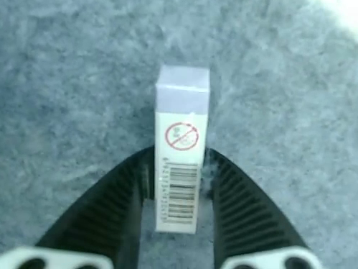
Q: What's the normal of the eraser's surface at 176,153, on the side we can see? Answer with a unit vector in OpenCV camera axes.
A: (-0.08, 0.59, -0.80)
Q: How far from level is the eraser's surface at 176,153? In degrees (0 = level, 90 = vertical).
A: 4 deg.
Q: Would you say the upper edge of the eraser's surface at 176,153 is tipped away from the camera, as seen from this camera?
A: Nope.
